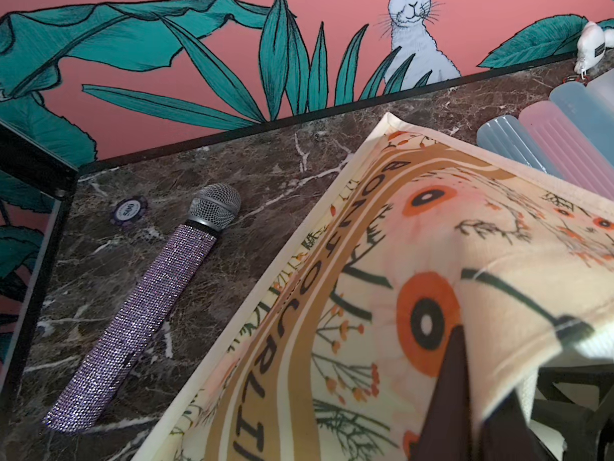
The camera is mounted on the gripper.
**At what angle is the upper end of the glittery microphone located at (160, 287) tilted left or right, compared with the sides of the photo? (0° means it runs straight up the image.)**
right by 34°

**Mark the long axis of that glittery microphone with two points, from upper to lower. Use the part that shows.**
(229, 186) and (62, 431)

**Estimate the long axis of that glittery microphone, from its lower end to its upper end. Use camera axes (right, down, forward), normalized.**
x=0.42, y=-0.89, z=0.19

